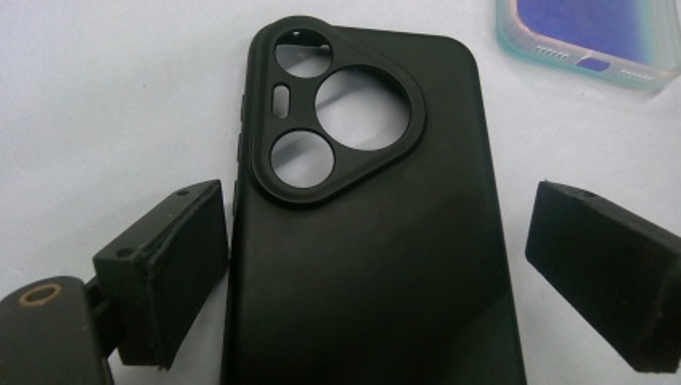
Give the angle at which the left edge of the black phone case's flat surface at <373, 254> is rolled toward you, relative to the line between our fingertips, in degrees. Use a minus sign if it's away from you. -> 4
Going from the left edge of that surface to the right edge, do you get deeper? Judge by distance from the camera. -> Yes
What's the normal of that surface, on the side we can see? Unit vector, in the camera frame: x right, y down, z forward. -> x=0.08, y=-0.24, z=-0.97
